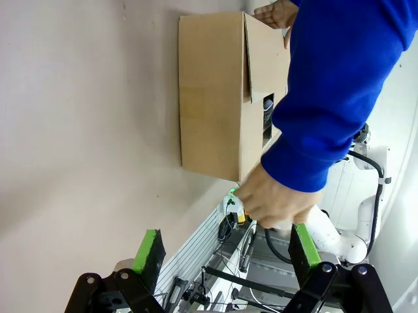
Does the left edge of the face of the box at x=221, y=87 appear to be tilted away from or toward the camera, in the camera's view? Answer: Away
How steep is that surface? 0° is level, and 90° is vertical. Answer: 89 degrees
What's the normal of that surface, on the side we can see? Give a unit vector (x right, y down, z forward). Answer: [-0.45, 0.37, -0.82]
